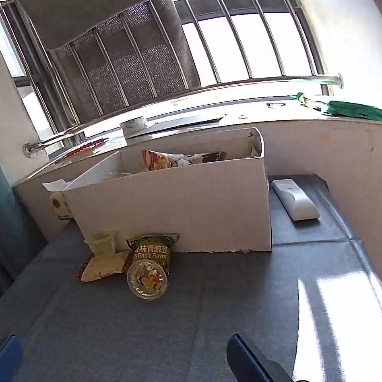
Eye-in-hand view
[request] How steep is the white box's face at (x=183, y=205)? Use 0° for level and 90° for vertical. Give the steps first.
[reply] Normal (right, down, forward): [-0.21, 0.41, -0.89]
Up: [-0.21, -0.91, -0.37]
Result: 90 deg
